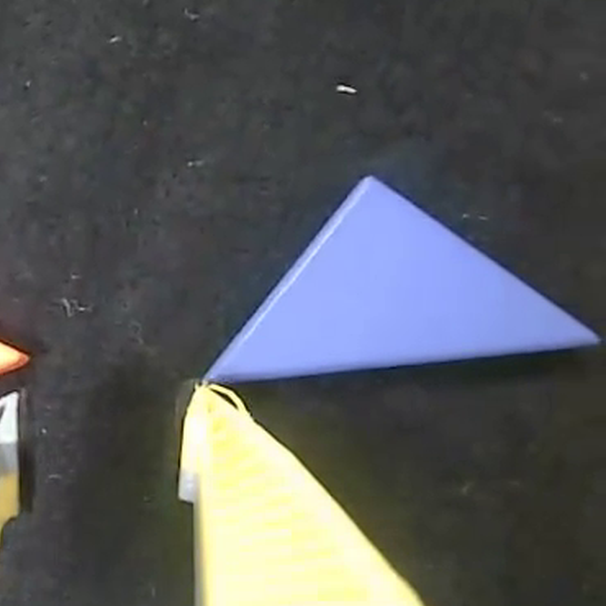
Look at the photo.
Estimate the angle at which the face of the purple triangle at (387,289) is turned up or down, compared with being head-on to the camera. 6 deg up
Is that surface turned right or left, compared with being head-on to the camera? right
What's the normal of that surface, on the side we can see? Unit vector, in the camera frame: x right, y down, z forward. [0.13, -0.09, -0.99]
